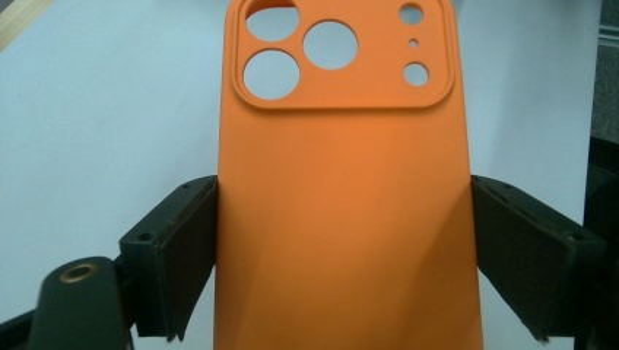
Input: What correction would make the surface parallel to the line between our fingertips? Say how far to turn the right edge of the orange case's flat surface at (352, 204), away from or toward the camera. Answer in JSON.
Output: {"turn": "none", "degrees": 0}
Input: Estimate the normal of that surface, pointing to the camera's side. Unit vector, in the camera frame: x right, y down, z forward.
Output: [0.00, -0.13, -0.99]
